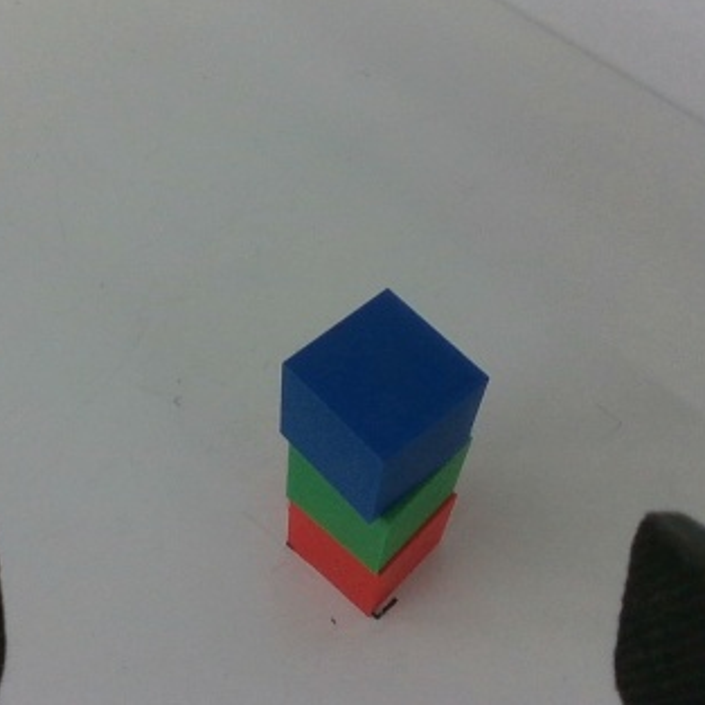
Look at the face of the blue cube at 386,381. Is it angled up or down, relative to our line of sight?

up

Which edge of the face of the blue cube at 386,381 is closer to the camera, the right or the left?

the left edge

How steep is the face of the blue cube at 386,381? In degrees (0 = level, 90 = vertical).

3 degrees

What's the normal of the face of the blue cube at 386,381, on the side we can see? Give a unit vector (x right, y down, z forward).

(0.11, -0.48, -0.87)

